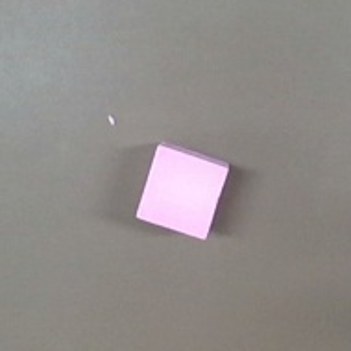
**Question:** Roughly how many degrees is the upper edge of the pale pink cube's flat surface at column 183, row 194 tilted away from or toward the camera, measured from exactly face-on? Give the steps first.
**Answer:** Normal (right, down, forward): (-0.03, 0.08, -1.00)
Result: toward by 6°

